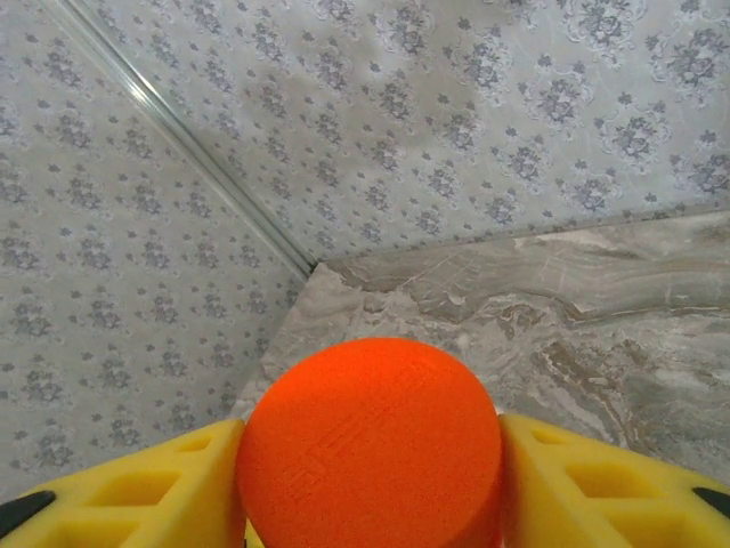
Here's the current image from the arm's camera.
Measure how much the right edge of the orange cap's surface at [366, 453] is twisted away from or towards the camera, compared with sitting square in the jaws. 7° towards
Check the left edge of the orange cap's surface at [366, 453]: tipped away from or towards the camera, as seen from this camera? Away
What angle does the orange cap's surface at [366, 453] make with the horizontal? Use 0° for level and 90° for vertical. 25°
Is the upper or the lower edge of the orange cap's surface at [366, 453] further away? Upper
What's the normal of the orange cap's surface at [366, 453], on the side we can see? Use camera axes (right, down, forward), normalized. (-0.13, -0.72, -0.68)
